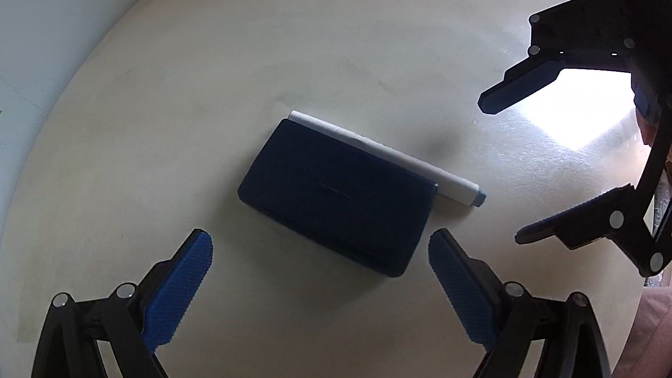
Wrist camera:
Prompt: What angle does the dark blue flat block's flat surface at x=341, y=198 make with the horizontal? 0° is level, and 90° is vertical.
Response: 12 degrees

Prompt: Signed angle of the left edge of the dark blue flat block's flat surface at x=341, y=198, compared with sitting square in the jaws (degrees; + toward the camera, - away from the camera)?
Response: -13

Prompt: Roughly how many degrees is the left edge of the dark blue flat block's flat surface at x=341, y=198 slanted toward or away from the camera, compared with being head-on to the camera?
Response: away from the camera by 7 degrees

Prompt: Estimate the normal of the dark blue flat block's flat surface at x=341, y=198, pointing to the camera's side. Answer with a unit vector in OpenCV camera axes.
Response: [-0.15, -0.09, -0.98]

